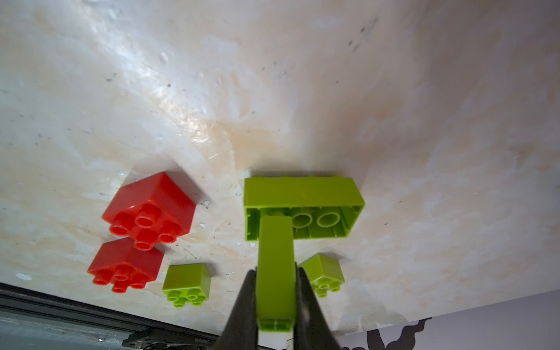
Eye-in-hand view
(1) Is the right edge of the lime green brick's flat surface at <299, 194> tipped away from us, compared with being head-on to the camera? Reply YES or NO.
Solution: YES
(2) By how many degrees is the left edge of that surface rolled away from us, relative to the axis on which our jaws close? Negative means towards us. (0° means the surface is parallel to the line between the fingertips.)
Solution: -3
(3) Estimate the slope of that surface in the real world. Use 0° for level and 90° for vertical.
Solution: 89 deg.
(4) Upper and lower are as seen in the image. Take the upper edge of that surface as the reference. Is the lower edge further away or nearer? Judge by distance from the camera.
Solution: Nearer.
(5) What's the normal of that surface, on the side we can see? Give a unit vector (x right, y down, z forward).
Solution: x=0.08, y=-0.72, z=-0.69
